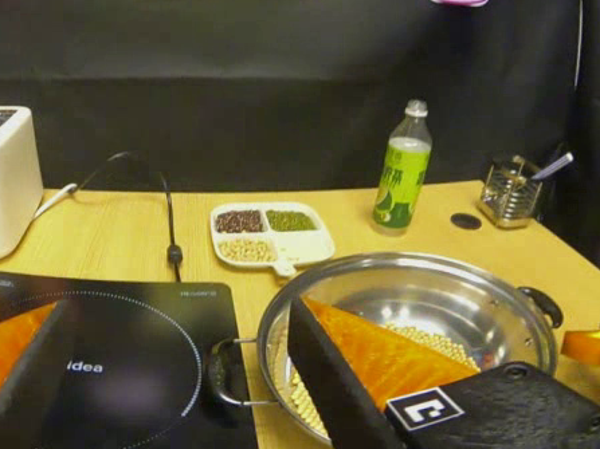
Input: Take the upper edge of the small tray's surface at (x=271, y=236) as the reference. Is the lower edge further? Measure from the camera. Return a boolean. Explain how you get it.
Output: Normal (right, down, forward): (0.12, -0.81, -0.58)
Result: false
